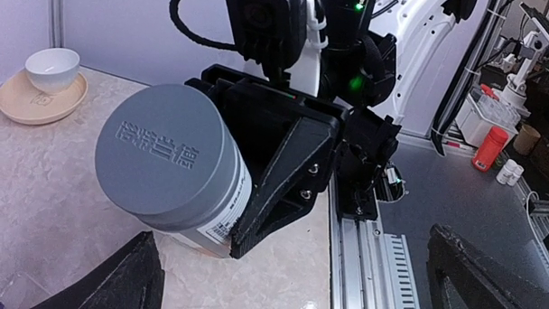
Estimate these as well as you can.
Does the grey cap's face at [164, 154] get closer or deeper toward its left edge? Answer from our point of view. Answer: Deeper.
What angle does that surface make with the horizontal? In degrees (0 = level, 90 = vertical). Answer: 35 degrees.
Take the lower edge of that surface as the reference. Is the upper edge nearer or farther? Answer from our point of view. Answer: Farther.
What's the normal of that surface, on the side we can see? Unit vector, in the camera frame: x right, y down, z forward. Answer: [-0.12, -0.33, -0.94]
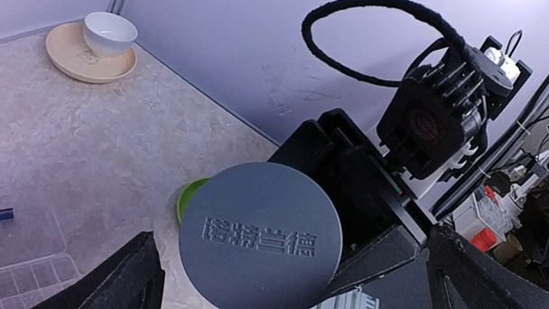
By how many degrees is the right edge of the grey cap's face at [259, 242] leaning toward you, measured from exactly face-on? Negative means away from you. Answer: 4
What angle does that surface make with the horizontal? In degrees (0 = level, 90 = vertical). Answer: 44 degrees.
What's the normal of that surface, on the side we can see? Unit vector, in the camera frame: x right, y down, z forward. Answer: [-0.02, -0.30, -0.95]
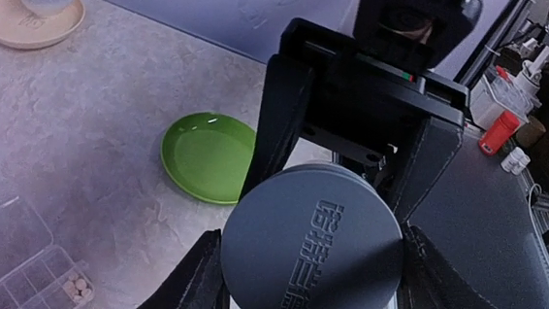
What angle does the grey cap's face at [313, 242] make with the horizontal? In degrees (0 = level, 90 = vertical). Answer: 43 degrees.
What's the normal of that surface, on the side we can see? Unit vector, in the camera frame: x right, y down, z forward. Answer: [-0.08, -0.08, -0.99]
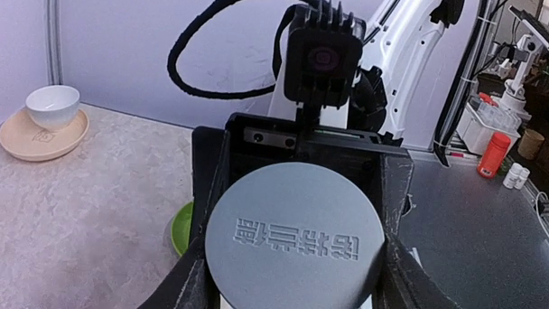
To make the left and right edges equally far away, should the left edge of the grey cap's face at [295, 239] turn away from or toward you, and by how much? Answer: Turn it away from me by 5 degrees.
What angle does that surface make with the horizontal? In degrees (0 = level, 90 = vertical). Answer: 29 degrees.
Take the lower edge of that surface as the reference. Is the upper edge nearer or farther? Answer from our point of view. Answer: Farther.
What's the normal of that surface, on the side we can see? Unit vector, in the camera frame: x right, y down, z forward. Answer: [0.03, -0.45, -0.90]
